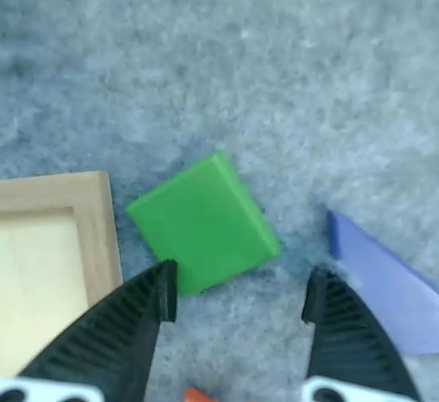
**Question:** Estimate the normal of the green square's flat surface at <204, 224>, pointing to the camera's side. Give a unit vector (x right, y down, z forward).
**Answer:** x=-0.20, y=0.26, z=-0.94

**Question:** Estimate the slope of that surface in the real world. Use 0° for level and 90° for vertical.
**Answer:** 13 deg

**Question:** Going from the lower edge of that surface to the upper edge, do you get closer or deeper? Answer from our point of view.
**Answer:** closer

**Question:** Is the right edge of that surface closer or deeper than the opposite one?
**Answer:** closer

